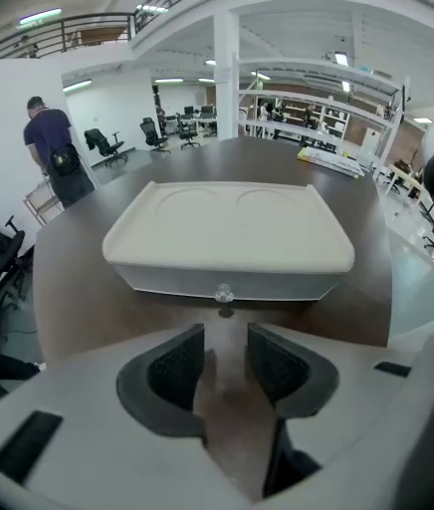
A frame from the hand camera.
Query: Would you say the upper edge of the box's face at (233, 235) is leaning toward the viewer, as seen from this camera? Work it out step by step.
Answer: Normal (right, down, forward): x=-0.06, y=-0.59, z=-0.81
Result: nope
